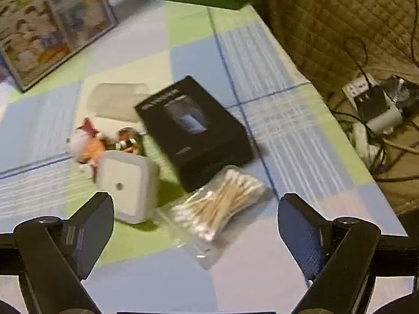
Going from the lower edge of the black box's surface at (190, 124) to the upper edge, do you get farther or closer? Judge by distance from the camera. Farther.
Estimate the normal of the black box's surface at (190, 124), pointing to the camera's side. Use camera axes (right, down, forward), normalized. [-0.24, -0.65, -0.72]
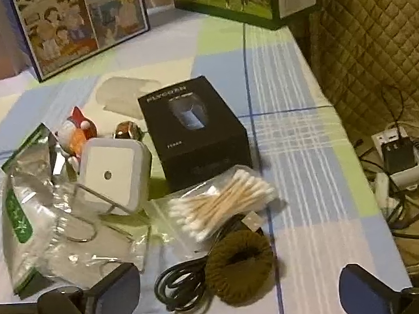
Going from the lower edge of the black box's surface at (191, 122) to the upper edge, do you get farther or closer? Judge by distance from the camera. Farther.
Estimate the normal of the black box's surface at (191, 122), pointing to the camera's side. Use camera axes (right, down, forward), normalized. [-0.18, -0.76, -0.63]
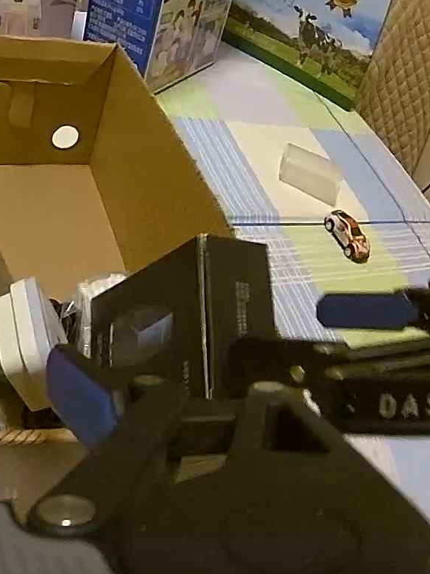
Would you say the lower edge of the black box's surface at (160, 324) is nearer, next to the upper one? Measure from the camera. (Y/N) Y
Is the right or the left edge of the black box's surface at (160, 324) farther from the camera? The left edge.
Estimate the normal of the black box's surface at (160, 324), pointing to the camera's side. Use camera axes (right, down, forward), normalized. [-0.71, -0.19, -0.68]
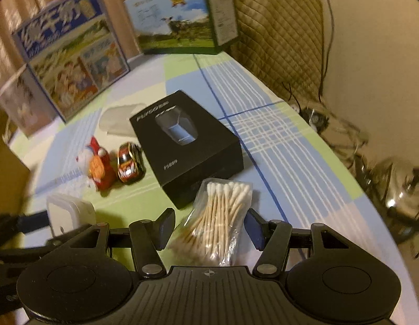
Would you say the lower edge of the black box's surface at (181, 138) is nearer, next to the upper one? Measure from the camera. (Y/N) Y
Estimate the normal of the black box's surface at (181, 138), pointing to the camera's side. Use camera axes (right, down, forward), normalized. [-0.20, -0.60, -0.77]
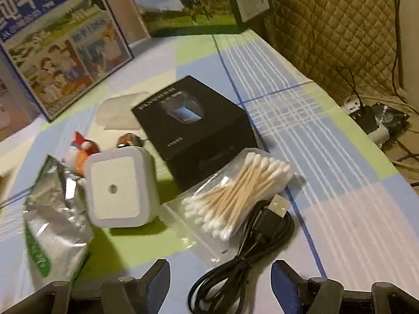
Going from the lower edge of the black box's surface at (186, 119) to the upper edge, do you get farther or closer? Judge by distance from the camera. Farther.
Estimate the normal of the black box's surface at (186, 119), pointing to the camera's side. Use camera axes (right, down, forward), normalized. [-0.31, -0.71, -0.63]
